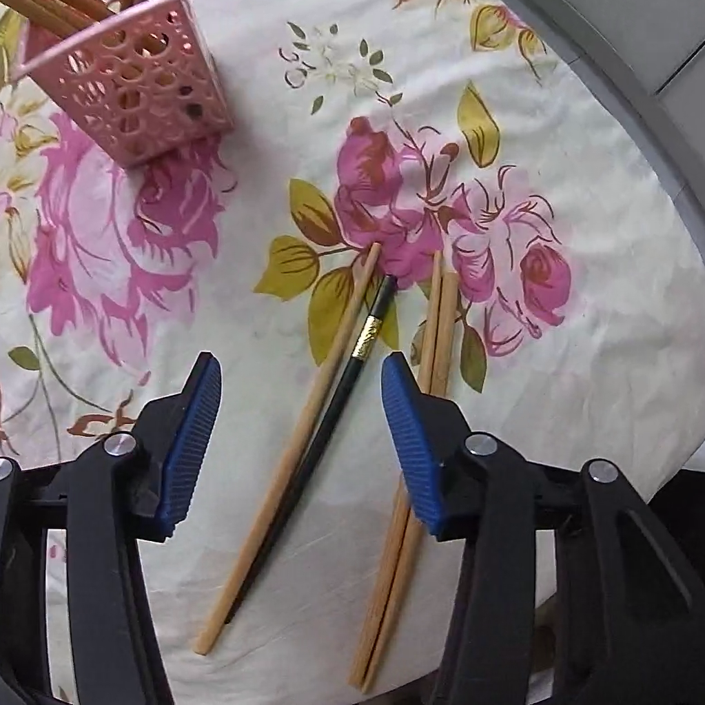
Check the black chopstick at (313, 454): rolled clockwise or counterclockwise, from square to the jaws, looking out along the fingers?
Clockwise
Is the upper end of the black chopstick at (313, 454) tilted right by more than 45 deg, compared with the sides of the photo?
No
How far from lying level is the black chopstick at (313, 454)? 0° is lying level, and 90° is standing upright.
1 deg
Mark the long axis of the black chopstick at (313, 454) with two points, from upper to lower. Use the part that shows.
(392, 275) and (224, 622)
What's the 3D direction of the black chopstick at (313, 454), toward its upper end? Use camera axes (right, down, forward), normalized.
(0.39, -0.92, 0.03)
